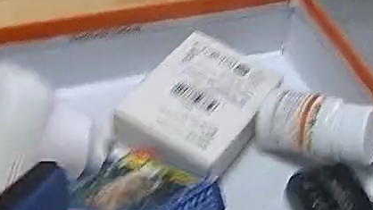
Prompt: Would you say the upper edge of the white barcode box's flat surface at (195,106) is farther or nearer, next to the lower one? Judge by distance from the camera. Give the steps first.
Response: Normal (right, down, forward): x=0.10, y=-0.67, z=-0.74
Result: farther

